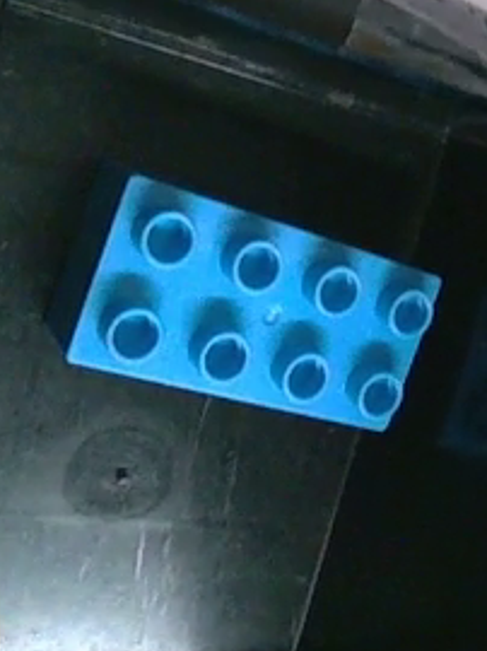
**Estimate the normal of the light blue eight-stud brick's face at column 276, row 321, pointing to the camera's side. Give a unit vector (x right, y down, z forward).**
x=0.36, y=0.27, z=-0.89

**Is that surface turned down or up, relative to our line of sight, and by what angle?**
Down by 17°

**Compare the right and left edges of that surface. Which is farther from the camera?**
Right

